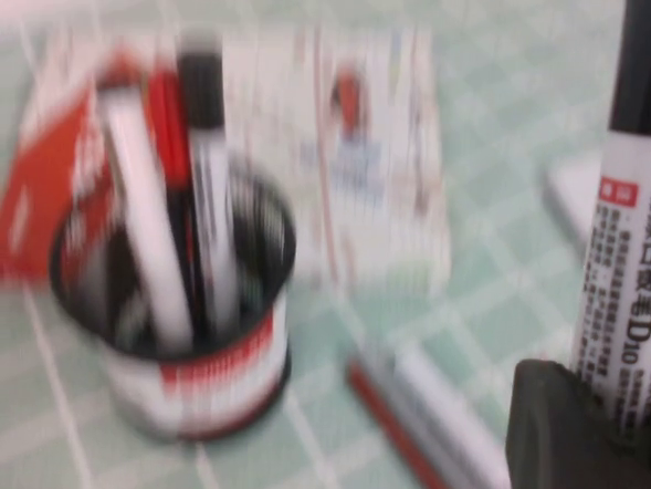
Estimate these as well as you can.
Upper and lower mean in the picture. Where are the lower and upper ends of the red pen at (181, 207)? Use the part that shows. (201, 337) and (159, 69)
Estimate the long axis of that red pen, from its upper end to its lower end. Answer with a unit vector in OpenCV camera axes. (0.06, 0.93, 0.35)
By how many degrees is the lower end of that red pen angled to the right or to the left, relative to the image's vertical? to the right by 9 degrees
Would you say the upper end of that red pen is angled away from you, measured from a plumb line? yes
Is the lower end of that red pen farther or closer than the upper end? farther
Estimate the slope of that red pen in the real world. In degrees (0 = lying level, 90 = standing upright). 58 degrees
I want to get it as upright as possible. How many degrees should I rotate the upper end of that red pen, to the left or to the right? turn it to the left by 5 degrees
